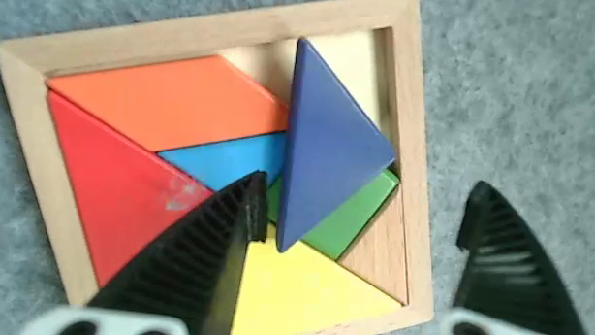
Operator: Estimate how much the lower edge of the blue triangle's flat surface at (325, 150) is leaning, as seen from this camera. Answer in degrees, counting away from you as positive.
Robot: 20
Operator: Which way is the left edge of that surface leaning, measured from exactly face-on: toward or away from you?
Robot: Toward.
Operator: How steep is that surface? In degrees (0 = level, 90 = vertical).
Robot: 4°.
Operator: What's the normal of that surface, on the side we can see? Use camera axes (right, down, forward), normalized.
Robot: [0.27, 0.35, -0.90]
